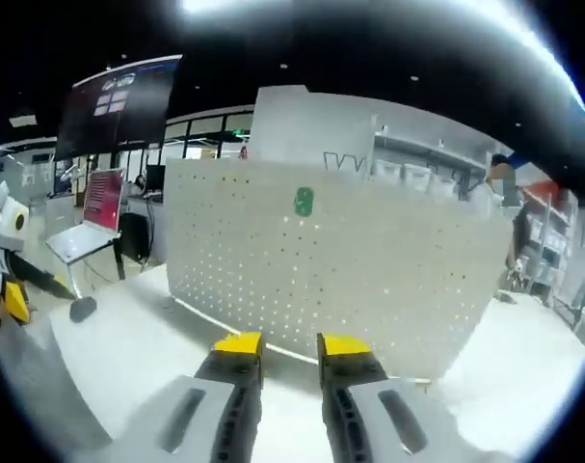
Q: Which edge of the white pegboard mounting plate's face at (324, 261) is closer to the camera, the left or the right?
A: The right edge.
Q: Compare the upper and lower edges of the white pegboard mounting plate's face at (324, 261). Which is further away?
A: The lower edge.
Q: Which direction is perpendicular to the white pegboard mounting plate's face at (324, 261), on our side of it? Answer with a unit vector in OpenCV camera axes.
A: (-0.33, 0.18, -0.93)
